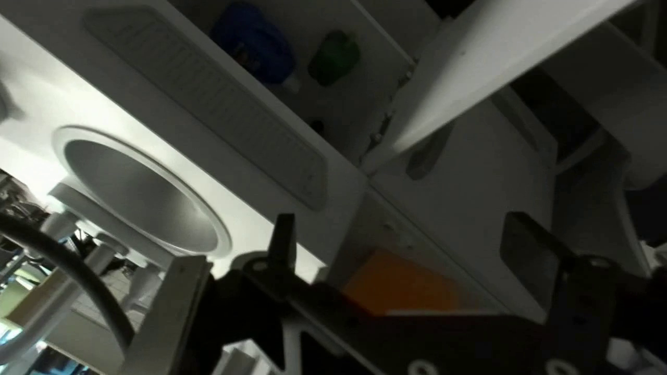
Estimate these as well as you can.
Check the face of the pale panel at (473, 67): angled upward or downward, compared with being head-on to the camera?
up
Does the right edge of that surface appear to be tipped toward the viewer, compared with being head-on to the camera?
yes
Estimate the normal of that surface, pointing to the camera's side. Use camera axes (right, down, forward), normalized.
x=-0.78, y=-0.58, z=-0.24
